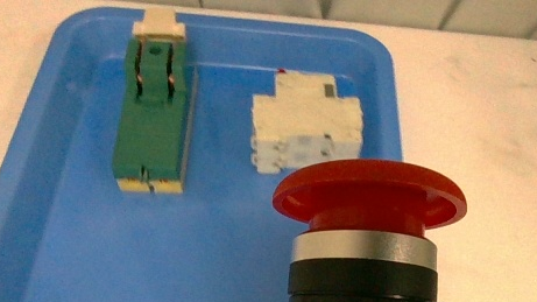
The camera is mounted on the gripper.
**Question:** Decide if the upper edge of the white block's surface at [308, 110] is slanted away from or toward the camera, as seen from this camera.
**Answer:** away

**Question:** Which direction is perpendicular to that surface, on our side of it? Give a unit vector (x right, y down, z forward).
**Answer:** [0.02, -0.67, -0.74]

